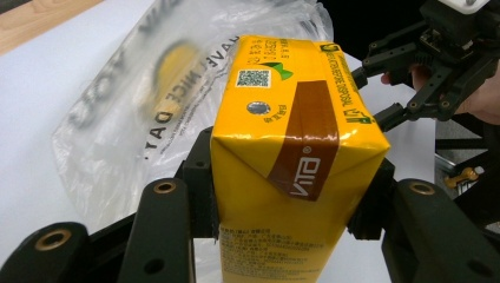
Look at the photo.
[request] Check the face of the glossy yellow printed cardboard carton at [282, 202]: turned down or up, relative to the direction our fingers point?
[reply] down
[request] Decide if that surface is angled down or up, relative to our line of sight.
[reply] down
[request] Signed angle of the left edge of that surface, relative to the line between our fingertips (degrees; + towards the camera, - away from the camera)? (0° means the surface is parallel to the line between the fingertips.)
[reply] -3
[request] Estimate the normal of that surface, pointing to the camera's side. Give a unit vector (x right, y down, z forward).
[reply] x=-0.04, y=0.61, z=-0.79
